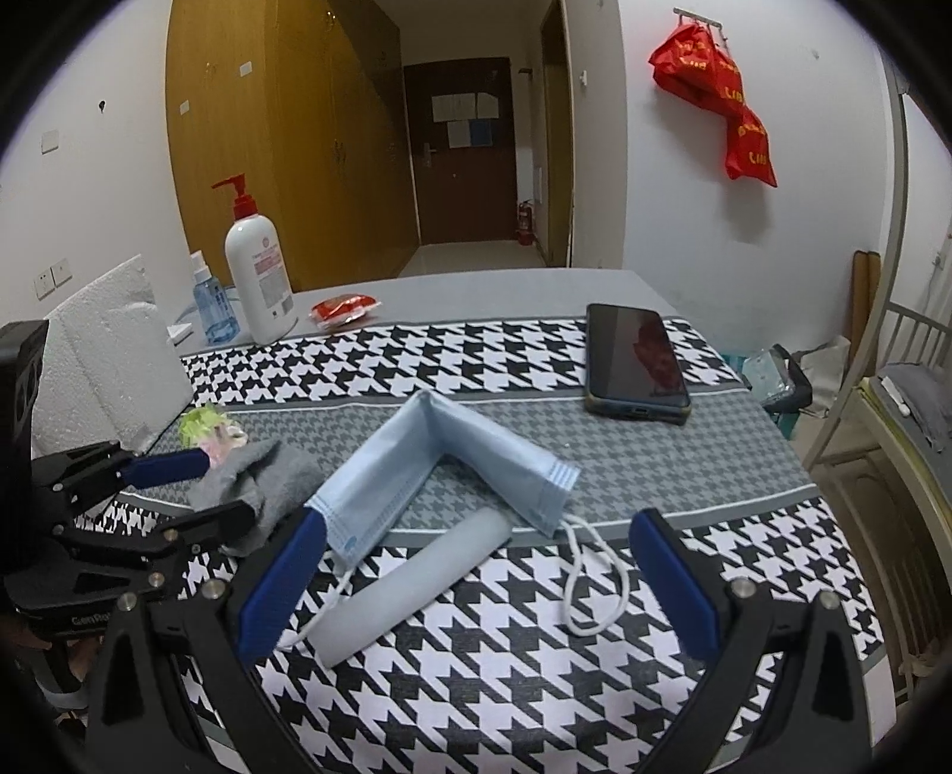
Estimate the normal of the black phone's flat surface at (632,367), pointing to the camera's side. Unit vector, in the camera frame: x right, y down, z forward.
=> x=-0.08, y=-0.80, z=-0.59
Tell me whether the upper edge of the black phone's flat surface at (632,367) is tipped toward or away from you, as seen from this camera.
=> Away from me.
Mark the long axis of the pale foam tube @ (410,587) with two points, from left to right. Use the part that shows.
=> (312,651) and (505,515)
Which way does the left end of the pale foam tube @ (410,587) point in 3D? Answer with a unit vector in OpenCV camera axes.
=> x=-0.75, y=0.43, z=-0.51
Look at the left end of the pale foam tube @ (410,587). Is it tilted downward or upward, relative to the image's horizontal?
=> Downward.
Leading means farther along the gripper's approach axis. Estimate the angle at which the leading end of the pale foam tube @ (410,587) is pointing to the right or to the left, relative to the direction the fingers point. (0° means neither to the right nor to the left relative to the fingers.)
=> To the right by 52 degrees.
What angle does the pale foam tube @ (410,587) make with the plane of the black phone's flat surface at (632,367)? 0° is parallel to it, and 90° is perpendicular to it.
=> 0 degrees.
